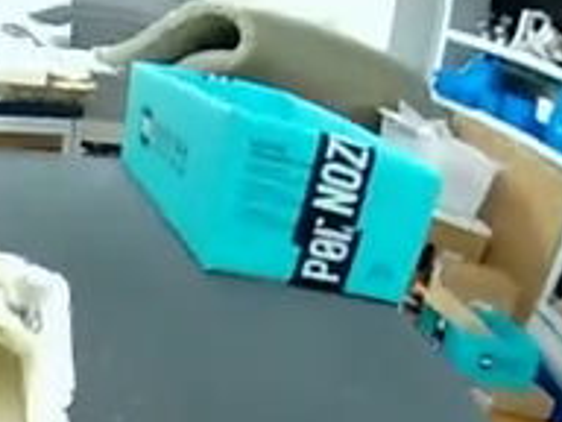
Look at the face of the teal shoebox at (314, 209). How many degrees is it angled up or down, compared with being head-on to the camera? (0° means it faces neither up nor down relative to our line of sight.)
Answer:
23° down
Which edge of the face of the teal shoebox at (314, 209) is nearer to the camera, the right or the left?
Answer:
the left edge
